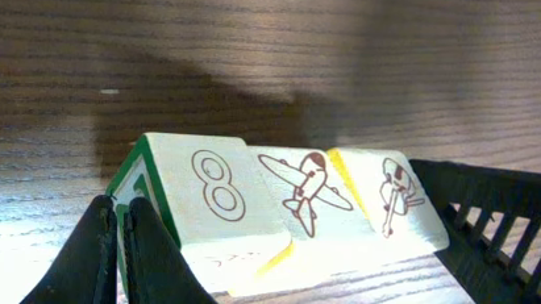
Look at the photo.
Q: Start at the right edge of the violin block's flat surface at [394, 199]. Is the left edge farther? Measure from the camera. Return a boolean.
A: False
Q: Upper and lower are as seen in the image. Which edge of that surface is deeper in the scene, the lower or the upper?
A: Upper.
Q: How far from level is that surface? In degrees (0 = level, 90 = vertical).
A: 42°.
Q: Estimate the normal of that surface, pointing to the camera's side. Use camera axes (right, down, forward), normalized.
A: (0.59, -0.46, -0.66)
